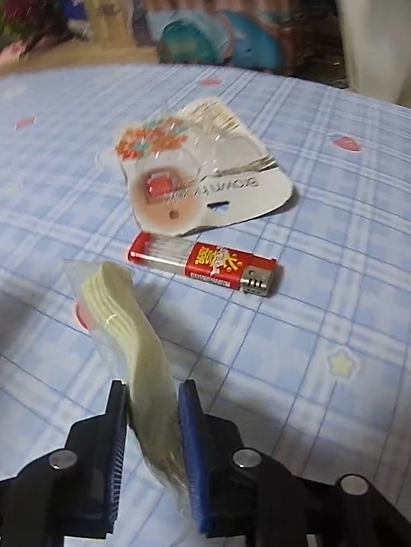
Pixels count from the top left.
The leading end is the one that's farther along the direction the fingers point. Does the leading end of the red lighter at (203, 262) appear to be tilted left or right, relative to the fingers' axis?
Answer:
Left.
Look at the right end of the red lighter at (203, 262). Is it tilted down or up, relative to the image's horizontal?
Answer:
Down.
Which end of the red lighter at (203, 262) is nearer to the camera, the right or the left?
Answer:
Right.
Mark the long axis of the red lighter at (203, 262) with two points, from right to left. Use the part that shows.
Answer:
(278, 281) and (128, 246)
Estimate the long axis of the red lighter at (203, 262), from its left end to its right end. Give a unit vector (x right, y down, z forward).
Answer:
x=0.92, y=0.22, z=-0.32
